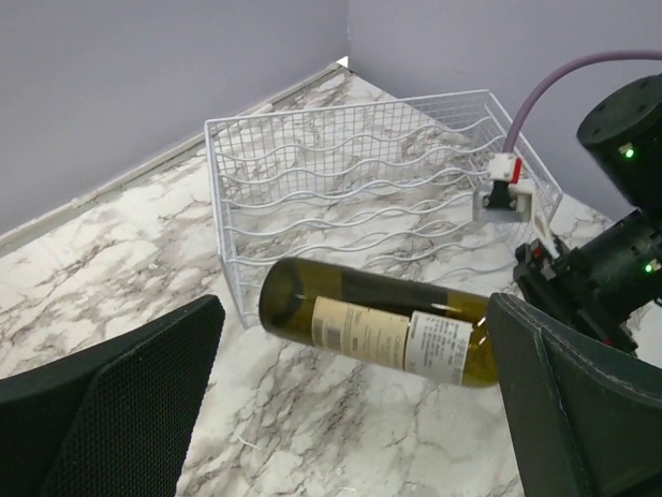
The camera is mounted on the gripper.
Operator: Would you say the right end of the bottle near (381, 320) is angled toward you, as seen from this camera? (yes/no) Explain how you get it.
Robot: Ends: right (504, 352); left (261, 288)
Axis, left to right (right, down, forward): [0.91, 0.21, -0.37]
Result: Yes
